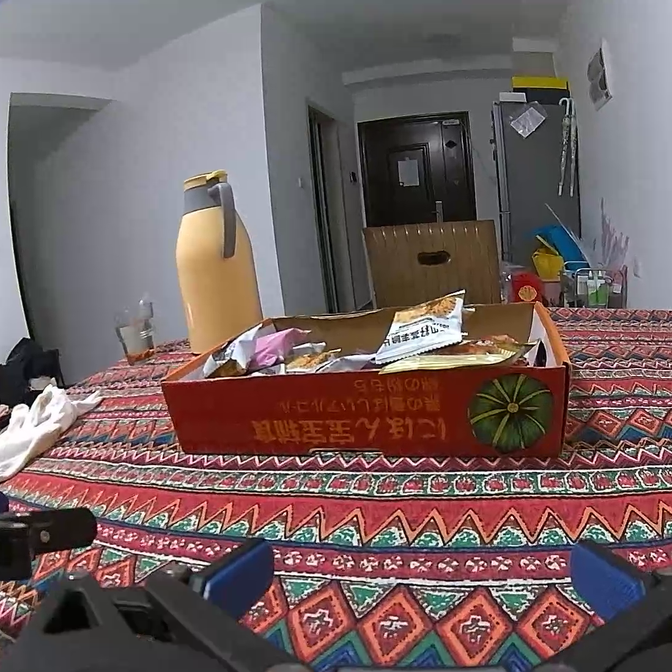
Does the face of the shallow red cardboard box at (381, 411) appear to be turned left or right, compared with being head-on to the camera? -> Left
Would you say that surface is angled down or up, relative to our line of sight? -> Down
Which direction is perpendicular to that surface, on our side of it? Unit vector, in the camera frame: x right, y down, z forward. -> [-0.31, 0.32, -0.89]
